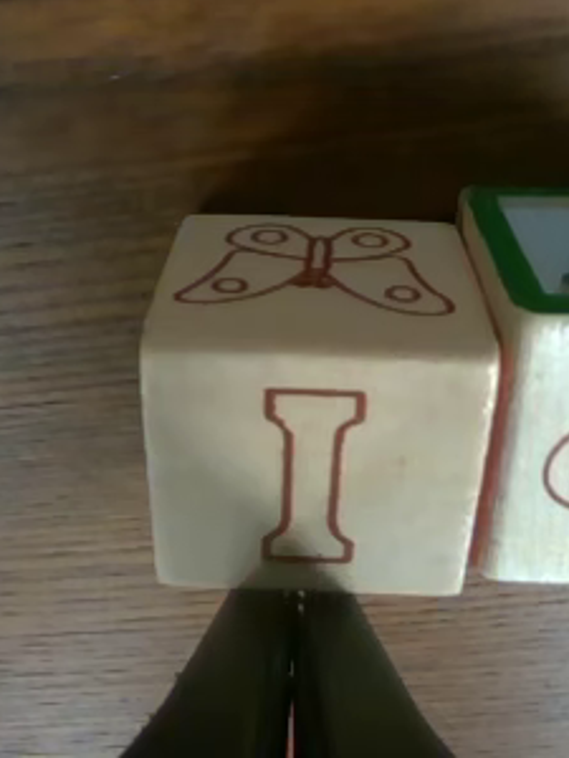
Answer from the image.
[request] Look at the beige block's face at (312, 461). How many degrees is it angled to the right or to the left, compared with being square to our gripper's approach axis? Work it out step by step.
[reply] Normal (right, down, forward): [-0.04, 0.54, -0.84]
Fingers: [0.01, -0.50, 0.87]
Result: left by 2°
